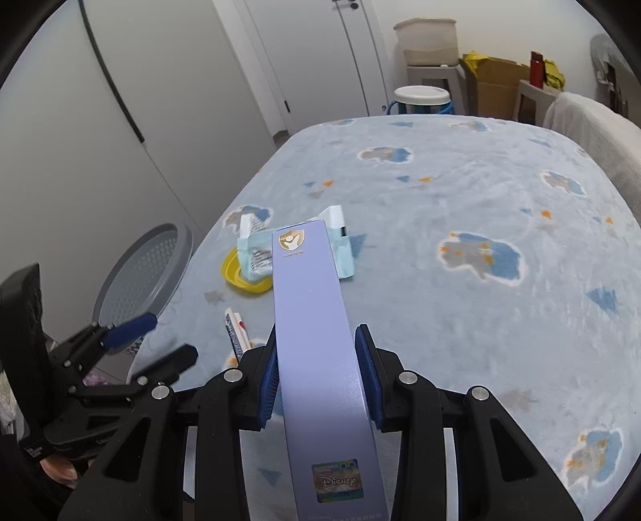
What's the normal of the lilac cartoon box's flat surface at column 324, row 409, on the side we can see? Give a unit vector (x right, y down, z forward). (-0.13, -0.68, -0.72)
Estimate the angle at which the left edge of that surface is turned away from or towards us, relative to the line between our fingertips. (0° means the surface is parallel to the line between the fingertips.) 8 degrees away from us
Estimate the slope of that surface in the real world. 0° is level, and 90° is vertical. 9 degrees
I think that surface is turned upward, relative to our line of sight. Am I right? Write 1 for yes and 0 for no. 1
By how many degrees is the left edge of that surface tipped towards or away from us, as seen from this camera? 7 degrees away from us
